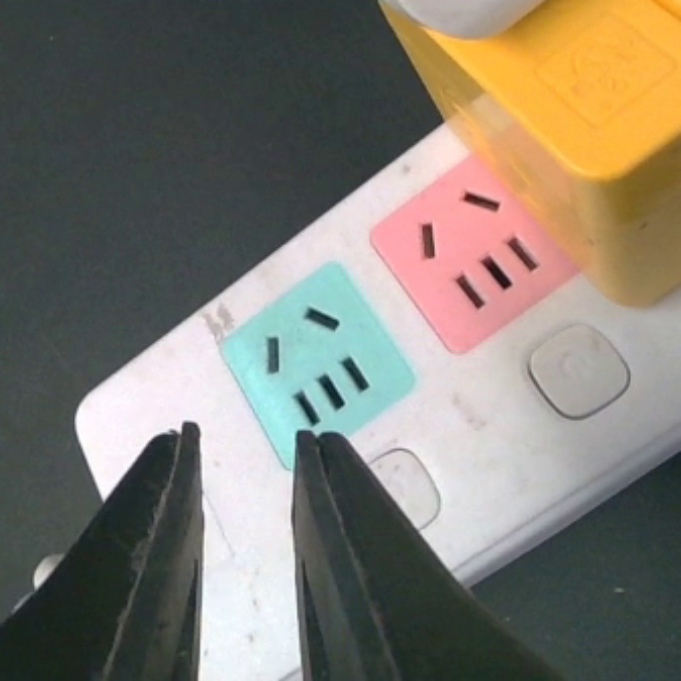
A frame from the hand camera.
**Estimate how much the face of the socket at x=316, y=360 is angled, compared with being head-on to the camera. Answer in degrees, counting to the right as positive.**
-21

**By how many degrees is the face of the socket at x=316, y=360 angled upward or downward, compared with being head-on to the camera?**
up by 11 degrees

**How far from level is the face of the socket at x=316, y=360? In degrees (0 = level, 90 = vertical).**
1 degree

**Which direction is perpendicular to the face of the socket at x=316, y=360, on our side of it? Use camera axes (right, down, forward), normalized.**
(-0.32, -0.21, -0.92)

